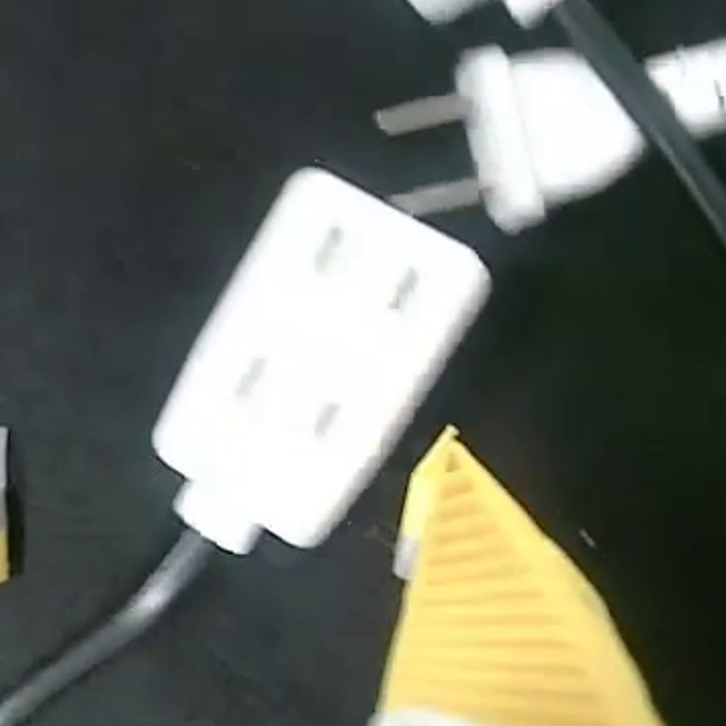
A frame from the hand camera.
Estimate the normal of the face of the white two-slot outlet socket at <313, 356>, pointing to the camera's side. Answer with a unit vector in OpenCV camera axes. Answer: (-0.02, 0.06, -1.00)
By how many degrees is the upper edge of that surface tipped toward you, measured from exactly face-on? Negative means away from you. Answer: 3
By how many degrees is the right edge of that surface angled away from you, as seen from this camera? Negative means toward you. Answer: -4
